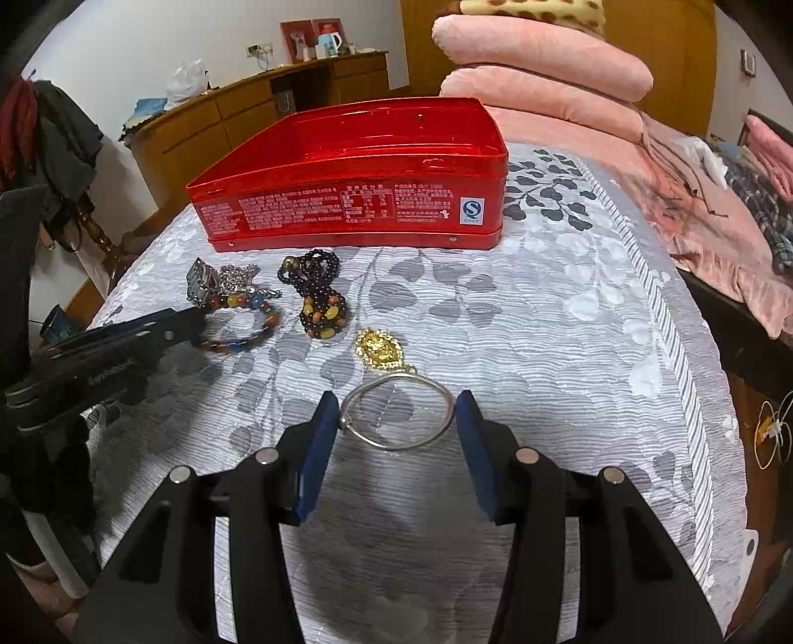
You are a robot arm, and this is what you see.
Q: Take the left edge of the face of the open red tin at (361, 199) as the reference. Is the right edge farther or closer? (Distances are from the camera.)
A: Closer.
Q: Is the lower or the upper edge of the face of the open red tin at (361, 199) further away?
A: The lower edge.
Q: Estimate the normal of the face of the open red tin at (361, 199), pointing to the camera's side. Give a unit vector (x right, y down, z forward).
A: [-0.15, 0.77, -0.62]
